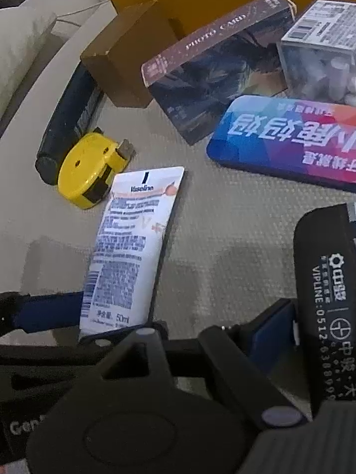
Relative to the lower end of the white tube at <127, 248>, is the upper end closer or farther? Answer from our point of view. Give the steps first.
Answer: Ends: upper <159, 156>; lower <106, 344>
Axis, lower to upper (right, down, forward): (0.25, -0.89, 0.37)
Result: farther
